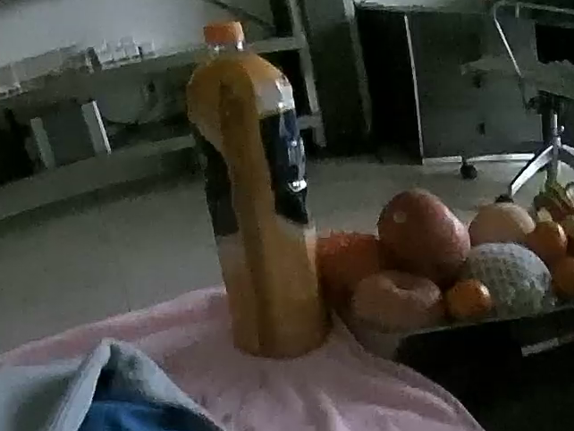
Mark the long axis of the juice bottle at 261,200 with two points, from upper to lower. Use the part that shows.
230,46 and 283,358
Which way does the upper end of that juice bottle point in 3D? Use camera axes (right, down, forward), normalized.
[-0.11, -0.95, -0.29]
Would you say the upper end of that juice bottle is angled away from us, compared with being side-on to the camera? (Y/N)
N
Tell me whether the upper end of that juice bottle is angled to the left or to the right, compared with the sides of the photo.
left
